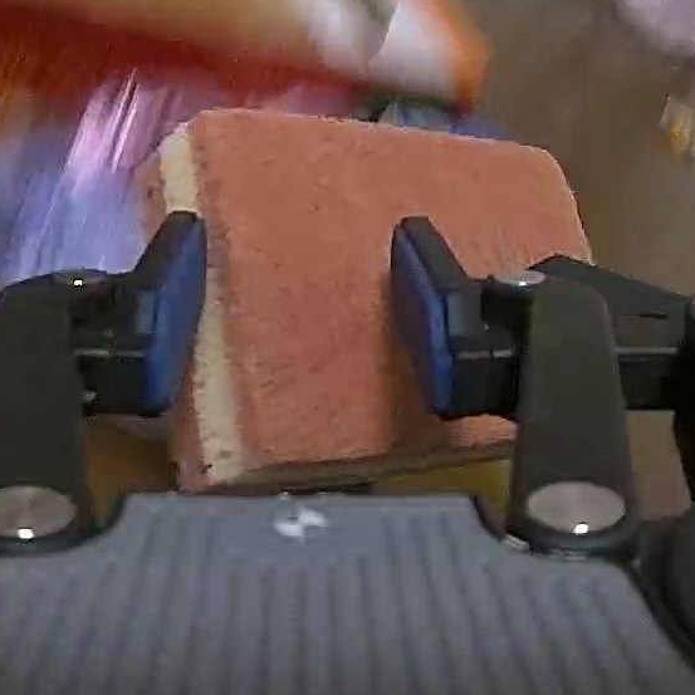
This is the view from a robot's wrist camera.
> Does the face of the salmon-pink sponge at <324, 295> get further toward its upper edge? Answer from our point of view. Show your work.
Normal (right, down, forward): (0.56, -0.29, -0.78)
Result: yes
